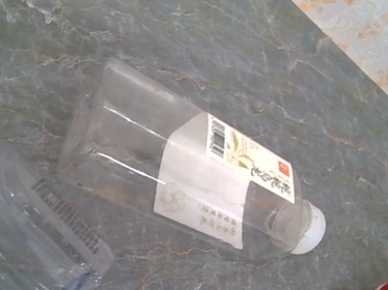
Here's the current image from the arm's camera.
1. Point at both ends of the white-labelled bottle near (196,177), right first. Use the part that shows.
(320,240) and (73,116)
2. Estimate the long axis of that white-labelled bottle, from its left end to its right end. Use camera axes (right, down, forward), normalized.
[0.75, 0.42, 0.51]
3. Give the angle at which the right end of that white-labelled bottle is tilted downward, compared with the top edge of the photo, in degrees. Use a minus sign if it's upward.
27
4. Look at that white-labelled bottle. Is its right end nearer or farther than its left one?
Farther
